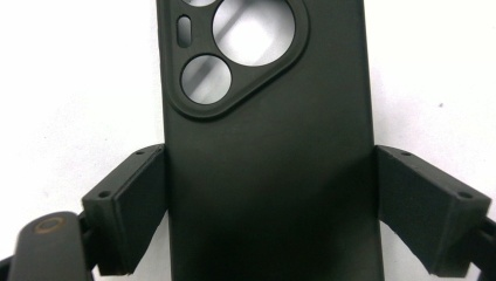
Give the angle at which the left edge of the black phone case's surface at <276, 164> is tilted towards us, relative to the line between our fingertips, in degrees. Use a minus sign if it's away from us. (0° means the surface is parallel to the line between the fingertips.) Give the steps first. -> Normal (right, down, forward): x=-0.01, y=-0.03, z=-1.00
Line between the fingertips: x=1.00, y=0.00, z=0.00
Result: -1
